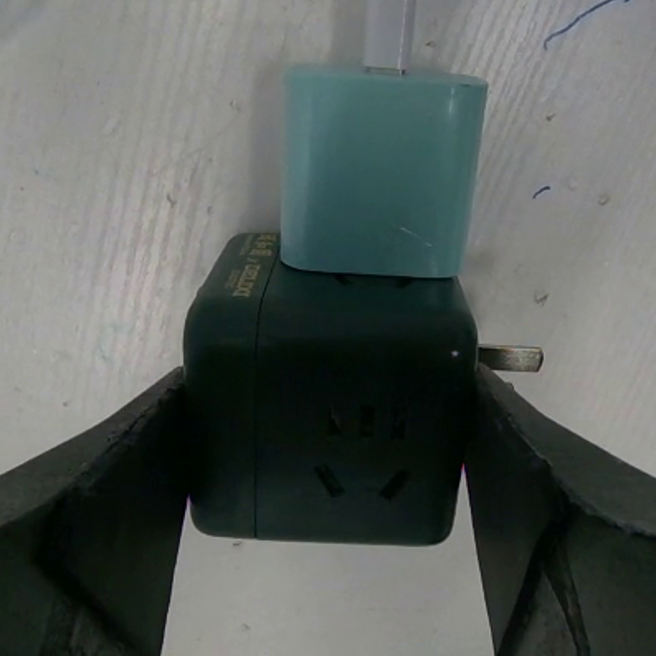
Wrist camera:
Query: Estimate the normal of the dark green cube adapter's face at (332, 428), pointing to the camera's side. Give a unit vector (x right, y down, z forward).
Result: x=-0.04, y=0.40, z=-0.91
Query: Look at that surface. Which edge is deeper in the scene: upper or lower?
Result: lower
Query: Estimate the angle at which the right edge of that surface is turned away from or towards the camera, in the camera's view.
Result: towards by 2 degrees
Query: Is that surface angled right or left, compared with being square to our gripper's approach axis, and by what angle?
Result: right by 1 degree
